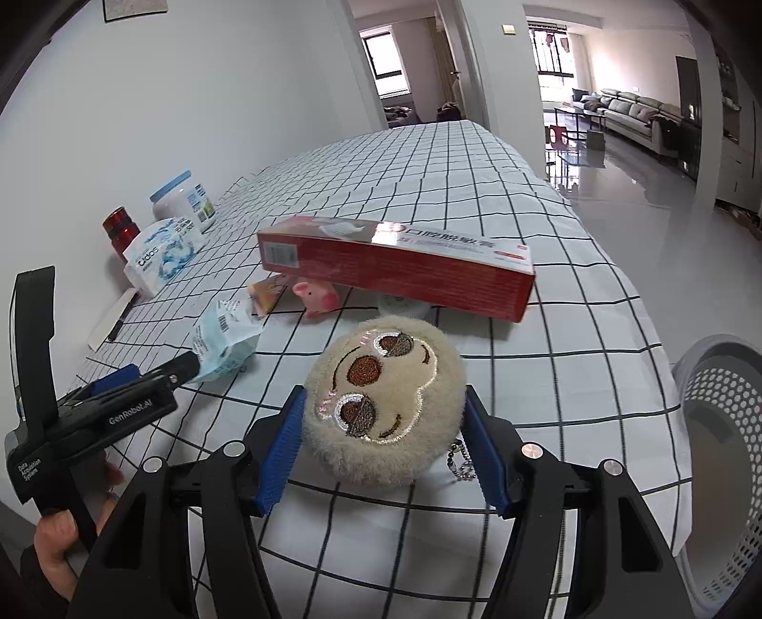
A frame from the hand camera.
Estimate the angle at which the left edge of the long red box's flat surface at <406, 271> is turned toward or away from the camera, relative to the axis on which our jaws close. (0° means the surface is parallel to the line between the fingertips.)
24° away

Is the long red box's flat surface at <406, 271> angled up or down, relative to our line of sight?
down

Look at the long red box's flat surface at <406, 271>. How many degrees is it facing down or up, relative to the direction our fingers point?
17° down

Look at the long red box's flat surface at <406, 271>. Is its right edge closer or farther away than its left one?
closer

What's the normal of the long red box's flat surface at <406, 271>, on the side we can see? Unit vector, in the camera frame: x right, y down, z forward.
(-0.40, 0.44, -0.80)

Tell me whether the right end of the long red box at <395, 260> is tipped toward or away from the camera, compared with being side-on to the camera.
toward

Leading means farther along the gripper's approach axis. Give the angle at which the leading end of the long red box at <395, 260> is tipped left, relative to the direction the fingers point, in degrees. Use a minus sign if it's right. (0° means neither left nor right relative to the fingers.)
68

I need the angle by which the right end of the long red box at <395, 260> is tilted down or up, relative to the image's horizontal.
11° down

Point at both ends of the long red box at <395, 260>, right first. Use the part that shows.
<531, 291> and <256, 239>

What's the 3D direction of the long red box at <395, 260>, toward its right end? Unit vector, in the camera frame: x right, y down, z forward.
(0.91, 0.23, -0.33)

